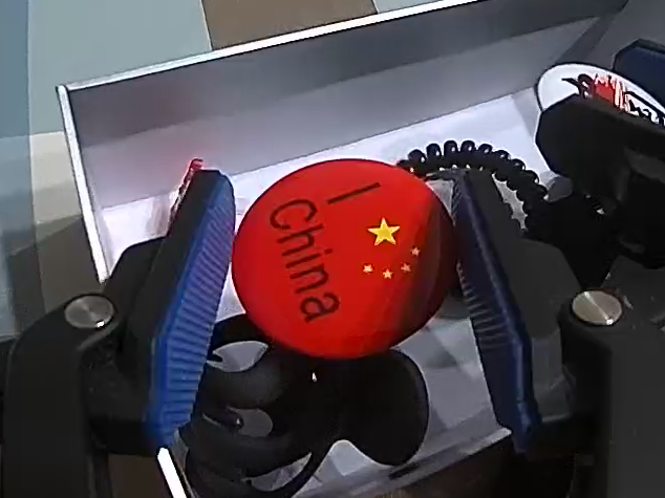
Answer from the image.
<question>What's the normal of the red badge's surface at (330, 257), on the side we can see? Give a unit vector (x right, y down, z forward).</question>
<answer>[-0.09, -0.39, -0.92]</answer>
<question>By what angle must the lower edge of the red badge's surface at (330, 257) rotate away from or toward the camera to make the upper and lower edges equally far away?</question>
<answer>turn it 22° away from the camera</answer>
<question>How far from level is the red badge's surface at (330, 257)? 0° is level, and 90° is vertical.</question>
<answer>15°</answer>
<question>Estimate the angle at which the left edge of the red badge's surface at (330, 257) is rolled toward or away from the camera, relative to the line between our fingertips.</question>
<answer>5° away</answer>
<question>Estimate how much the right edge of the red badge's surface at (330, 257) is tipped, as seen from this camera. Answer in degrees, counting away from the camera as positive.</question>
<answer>-6</answer>
